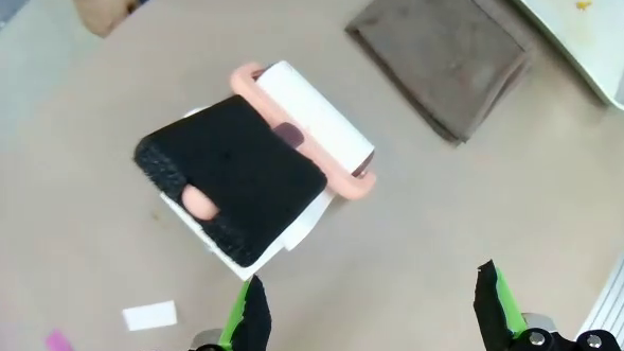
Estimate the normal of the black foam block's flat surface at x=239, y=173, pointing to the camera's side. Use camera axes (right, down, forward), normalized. [0.57, -0.60, -0.56]
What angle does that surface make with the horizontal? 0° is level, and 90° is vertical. 45 degrees
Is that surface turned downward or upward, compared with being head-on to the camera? up
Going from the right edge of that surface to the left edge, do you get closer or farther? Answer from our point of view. closer
